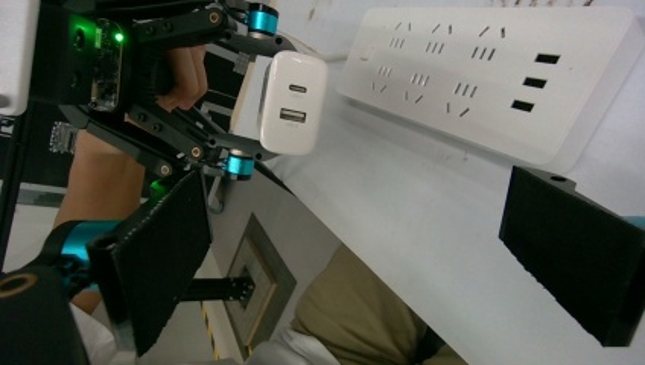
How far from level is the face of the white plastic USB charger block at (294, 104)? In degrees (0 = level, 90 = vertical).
64 degrees
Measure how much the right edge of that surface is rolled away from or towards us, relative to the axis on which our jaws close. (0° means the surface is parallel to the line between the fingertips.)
Away by 7 degrees
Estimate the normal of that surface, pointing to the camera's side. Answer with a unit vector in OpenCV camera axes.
(0.13, 0.26, -0.96)
